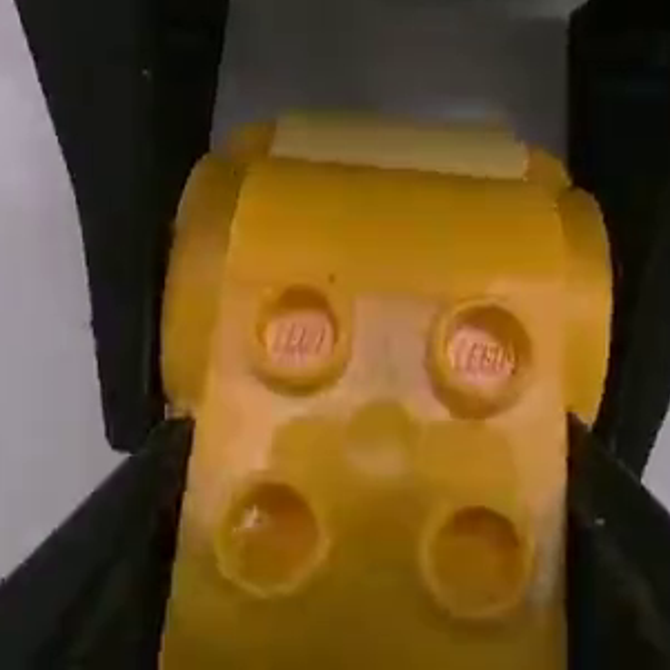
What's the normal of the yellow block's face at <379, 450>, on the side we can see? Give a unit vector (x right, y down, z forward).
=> x=0.00, y=-0.12, z=-0.99
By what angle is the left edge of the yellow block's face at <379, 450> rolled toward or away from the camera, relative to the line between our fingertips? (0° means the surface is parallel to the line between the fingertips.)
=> toward the camera by 2°
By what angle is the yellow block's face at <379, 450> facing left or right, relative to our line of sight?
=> right by 3°
